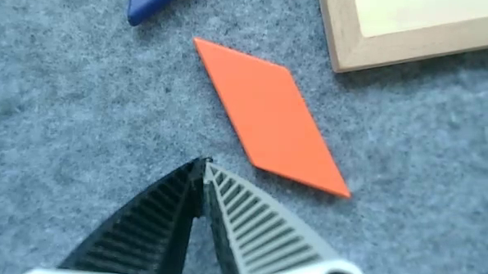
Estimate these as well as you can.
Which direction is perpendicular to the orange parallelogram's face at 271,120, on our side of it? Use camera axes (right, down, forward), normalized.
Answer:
(0.02, 0.02, -1.00)
